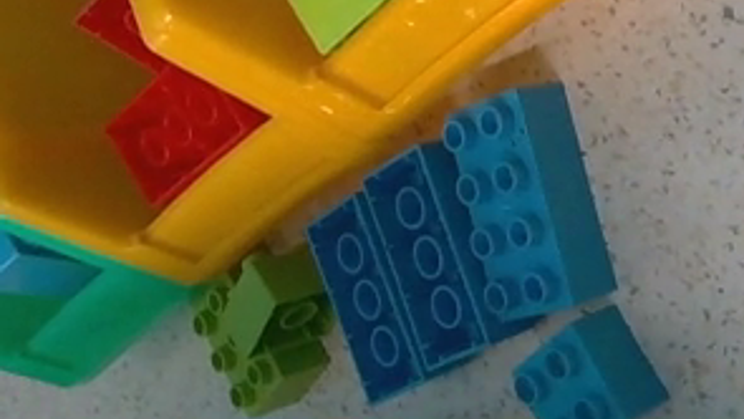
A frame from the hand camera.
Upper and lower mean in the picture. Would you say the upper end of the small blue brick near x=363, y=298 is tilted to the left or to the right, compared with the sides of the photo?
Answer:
to the left
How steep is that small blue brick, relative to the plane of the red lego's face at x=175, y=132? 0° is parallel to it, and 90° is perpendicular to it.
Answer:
8 degrees
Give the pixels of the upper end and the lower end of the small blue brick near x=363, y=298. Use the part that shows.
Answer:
x=328, y=204 and x=399, y=392
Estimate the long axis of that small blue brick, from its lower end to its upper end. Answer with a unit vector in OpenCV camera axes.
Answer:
[-0.34, -0.93, 0.15]
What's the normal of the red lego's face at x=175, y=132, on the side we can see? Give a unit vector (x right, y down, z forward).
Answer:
[-0.73, 0.32, -0.61]
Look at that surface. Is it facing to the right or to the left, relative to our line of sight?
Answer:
to the left
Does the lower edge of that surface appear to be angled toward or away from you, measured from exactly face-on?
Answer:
away from me
